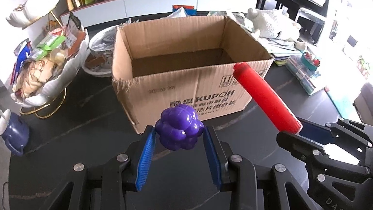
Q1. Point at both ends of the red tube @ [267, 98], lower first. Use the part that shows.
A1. [295, 135] and [235, 64]

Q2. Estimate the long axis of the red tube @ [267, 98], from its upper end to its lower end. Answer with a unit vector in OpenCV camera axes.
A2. [0.53, 0.75, -0.39]

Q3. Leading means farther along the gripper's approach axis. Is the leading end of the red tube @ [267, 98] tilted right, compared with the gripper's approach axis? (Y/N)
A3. N

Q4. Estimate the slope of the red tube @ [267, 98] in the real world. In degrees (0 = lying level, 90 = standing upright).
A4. 4 deg

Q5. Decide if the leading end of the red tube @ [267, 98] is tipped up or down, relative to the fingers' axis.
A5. up

